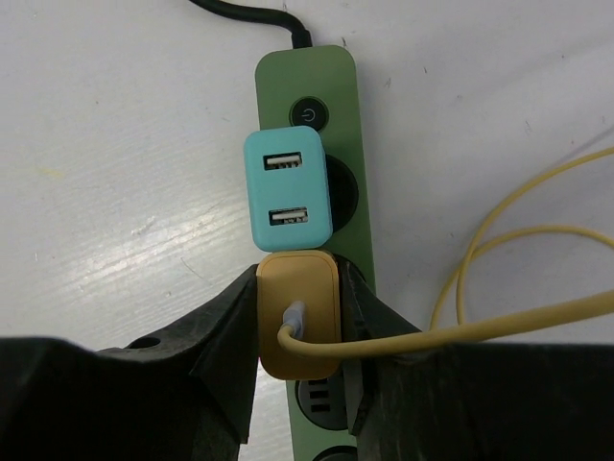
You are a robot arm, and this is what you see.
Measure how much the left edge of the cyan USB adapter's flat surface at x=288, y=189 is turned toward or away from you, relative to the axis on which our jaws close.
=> Toward by 3°.
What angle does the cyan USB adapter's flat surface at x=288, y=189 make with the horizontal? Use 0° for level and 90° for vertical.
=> 3°.
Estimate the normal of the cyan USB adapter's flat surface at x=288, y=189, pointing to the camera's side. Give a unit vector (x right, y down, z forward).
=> [0.02, 0.07, -1.00]
